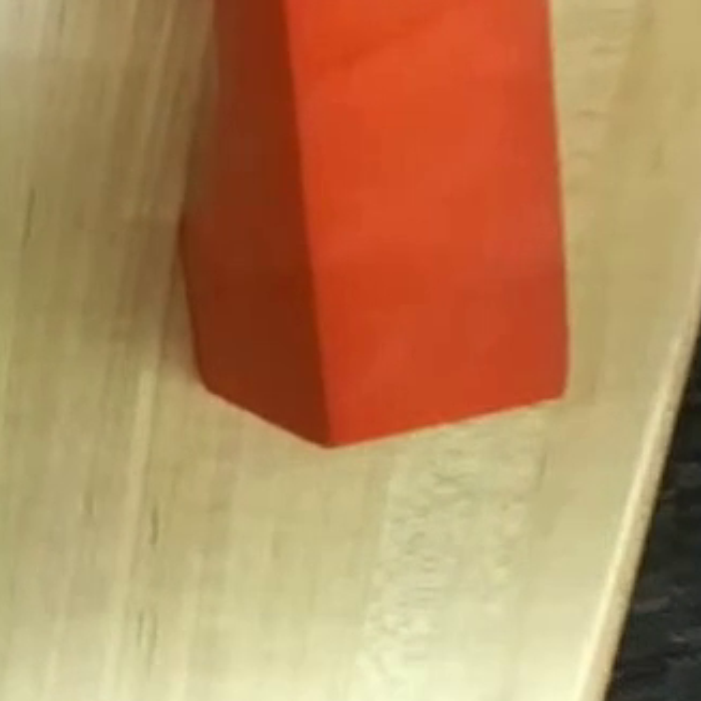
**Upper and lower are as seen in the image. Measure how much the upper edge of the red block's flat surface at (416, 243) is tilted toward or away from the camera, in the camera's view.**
toward by 4 degrees

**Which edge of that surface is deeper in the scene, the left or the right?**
right

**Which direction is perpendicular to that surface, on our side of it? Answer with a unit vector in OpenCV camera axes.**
[0.32, 0.12, -0.94]

